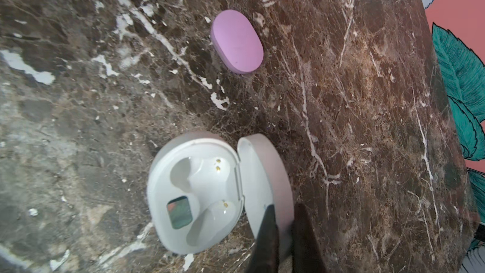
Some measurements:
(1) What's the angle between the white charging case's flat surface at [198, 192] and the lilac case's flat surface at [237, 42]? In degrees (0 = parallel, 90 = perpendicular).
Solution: 17°
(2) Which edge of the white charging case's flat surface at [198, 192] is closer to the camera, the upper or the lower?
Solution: Upper
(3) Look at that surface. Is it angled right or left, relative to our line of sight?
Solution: Right
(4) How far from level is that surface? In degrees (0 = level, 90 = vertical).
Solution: 18°
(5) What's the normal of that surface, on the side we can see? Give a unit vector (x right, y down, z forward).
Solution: (0.39, 0.38, -0.84)
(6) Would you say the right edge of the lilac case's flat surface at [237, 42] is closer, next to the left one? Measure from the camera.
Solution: No
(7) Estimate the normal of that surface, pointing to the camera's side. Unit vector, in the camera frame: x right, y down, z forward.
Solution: (0.30, 0.12, -0.94)
